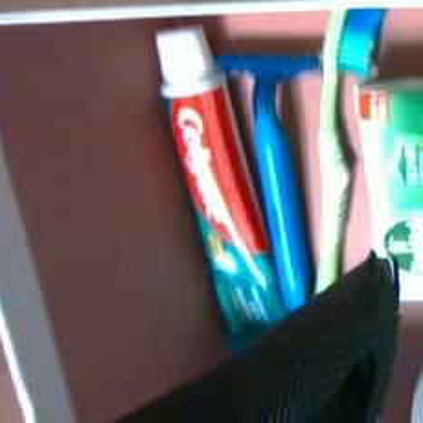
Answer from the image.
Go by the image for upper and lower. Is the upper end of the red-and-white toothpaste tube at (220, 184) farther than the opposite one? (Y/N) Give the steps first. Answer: Ends: upper (178, 28); lower (263, 339)
Axis, lower to upper (right, down, forward): x=-0.26, y=-0.89, z=-0.38
Result: N
